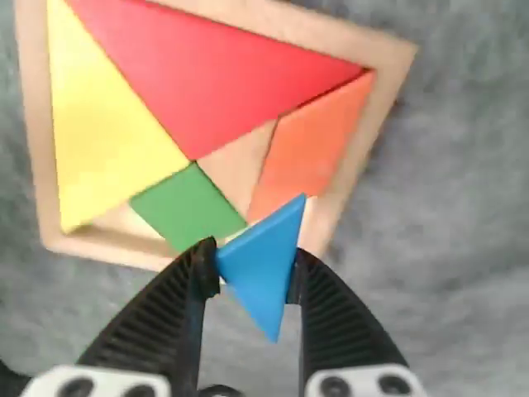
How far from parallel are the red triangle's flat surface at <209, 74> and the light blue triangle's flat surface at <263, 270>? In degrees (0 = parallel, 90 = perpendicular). 14°.
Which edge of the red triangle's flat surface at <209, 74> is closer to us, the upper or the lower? Upper.
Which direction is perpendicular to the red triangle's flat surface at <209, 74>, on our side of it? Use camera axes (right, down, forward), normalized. [-0.03, 0.56, -0.83]
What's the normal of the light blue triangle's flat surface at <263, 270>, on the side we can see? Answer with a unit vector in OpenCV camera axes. [-0.01, 0.34, -0.94]
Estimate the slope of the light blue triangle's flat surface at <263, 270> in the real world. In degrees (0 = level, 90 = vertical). 15°.
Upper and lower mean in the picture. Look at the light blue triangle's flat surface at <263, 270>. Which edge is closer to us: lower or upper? Upper.
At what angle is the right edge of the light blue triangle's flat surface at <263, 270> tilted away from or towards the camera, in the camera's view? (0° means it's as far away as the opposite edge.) 1° towards.
